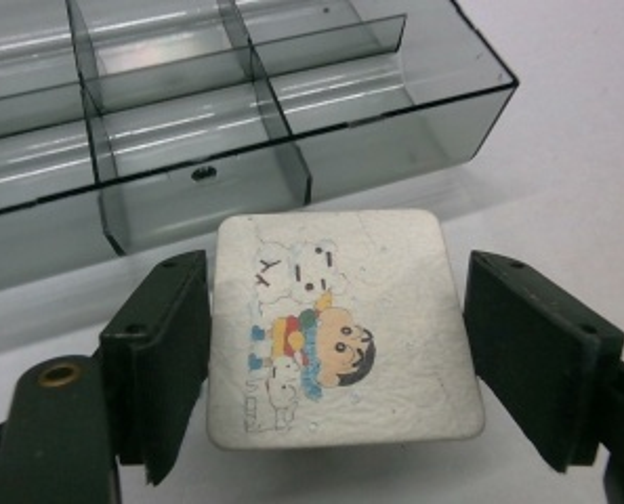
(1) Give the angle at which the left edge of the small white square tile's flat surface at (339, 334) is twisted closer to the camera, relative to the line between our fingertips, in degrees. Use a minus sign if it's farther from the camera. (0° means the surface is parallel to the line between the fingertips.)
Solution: 0
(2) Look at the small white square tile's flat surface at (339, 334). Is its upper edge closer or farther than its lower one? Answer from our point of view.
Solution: farther
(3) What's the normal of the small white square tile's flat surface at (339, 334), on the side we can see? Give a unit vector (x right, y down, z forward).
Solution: (0.02, -0.47, -0.88)
